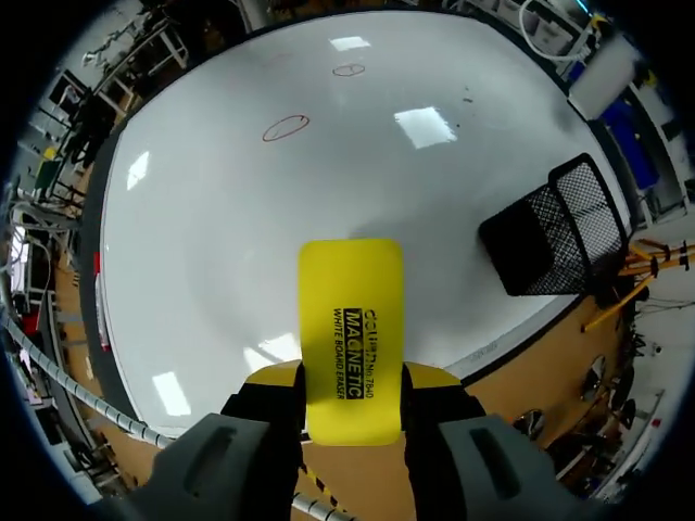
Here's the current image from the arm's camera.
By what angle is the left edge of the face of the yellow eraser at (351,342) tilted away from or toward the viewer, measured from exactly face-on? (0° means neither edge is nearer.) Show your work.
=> Normal (right, down, forward): (-0.01, -0.15, -0.99)
Result: 0°
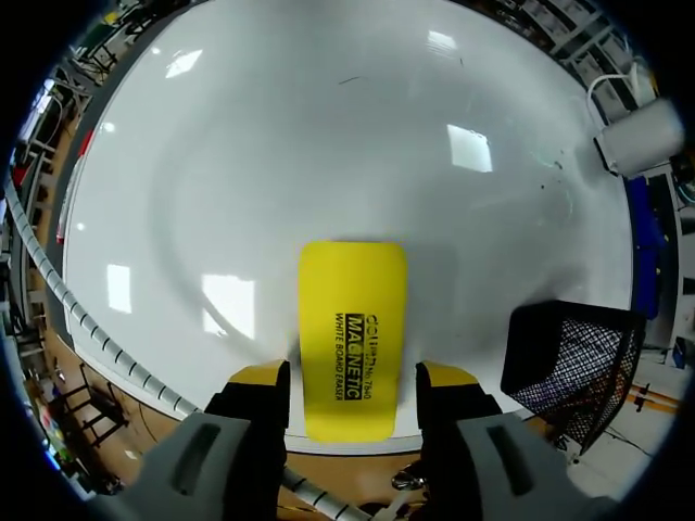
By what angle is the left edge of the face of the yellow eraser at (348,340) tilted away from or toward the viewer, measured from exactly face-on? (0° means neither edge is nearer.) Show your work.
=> Normal (right, down, forward): (0.04, -0.05, -1.00)
Result: 3° toward
